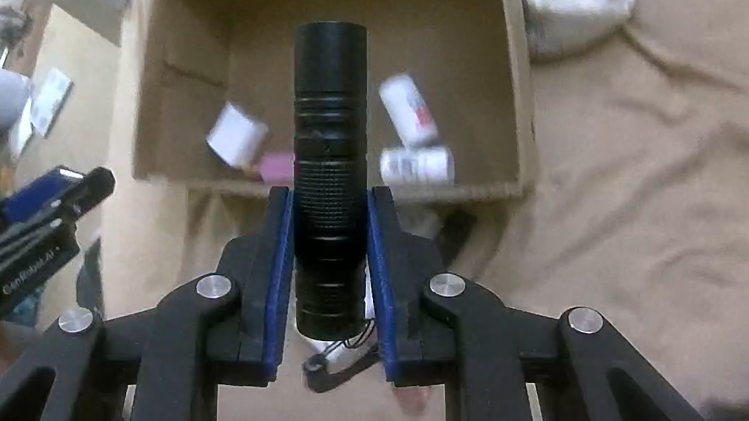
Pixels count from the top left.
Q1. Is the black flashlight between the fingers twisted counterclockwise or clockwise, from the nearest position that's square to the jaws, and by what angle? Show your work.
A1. Ends: upper (333, 20); lower (330, 342)
Axis, lower to upper (right, down, forward): [0.01, -0.99, -0.15]
Fingers: [-0.09, -0.51, 0.86]
Result: 0°.

